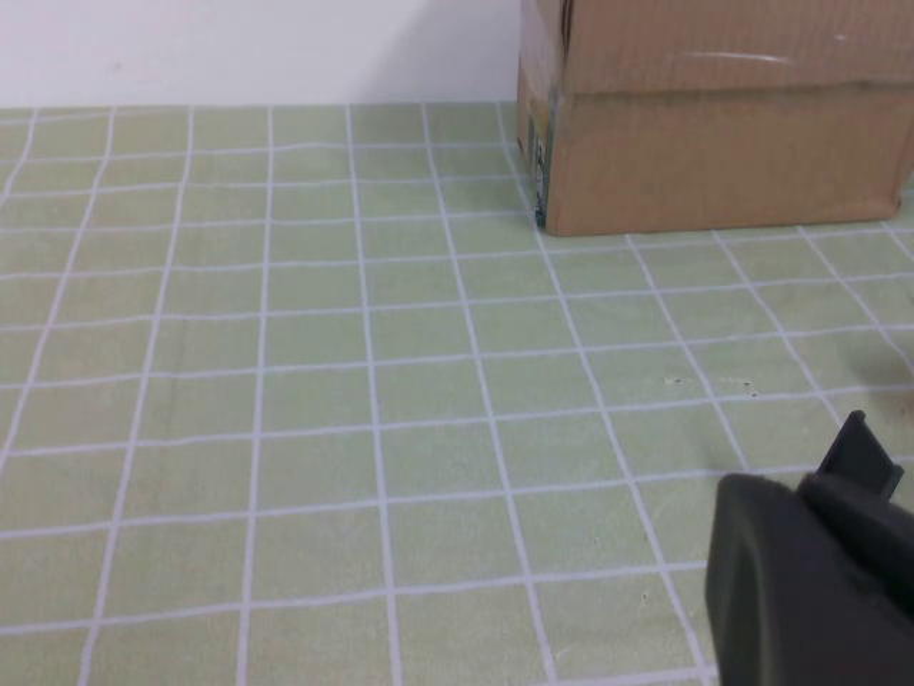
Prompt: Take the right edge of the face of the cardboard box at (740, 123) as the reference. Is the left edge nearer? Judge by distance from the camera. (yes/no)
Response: Yes.

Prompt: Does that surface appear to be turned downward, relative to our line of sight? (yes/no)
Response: Yes.

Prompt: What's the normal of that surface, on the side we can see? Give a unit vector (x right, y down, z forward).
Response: [0.09, 0.69, -0.72]

